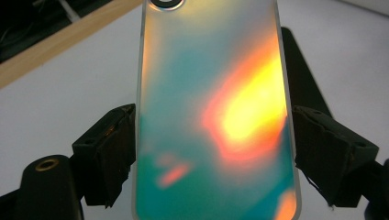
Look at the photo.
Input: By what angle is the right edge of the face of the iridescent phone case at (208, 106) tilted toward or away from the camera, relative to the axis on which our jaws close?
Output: Away by 1 deg.
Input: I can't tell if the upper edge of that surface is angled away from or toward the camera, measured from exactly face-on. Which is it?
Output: Away.
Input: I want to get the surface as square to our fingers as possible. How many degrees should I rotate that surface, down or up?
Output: Turn it down by 31 deg.
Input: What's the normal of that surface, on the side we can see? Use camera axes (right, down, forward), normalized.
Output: (0.02, -0.21, -0.98)
